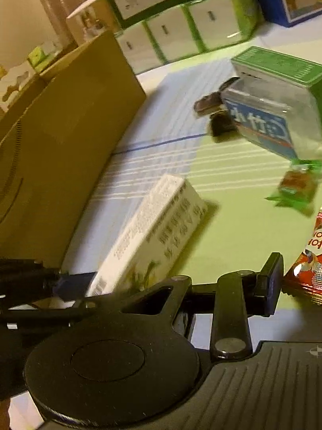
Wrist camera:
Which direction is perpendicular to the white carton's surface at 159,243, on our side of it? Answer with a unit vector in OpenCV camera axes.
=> x=0.54, y=0.20, z=-0.81
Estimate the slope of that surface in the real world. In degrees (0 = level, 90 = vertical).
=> 84°
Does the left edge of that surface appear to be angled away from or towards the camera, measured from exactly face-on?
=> towards
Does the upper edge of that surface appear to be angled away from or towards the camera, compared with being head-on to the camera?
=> towards
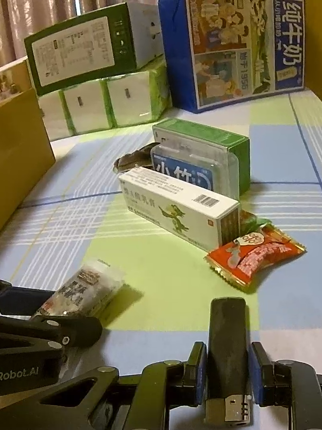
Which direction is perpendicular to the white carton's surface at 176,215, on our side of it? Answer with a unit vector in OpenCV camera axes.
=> x=-0.75, y=0.47, z=-0.47
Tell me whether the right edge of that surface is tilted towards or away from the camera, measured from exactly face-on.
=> towards
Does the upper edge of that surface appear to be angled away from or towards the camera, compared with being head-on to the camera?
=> towards
